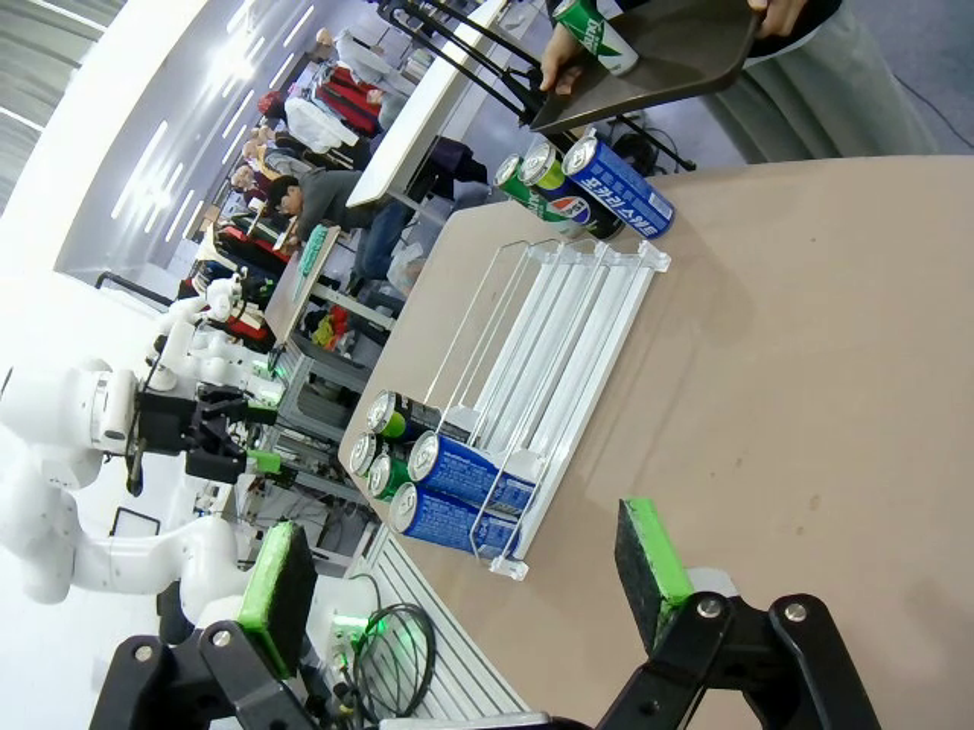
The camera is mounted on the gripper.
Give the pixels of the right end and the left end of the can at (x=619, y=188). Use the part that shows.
(x=667, y=229) and (x=570, y=148)
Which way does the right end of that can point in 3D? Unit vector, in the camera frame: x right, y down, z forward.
(0.78, 0.40, 0.47)
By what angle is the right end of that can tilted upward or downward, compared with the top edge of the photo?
Downward by 40°.
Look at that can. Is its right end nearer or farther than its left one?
Farther.
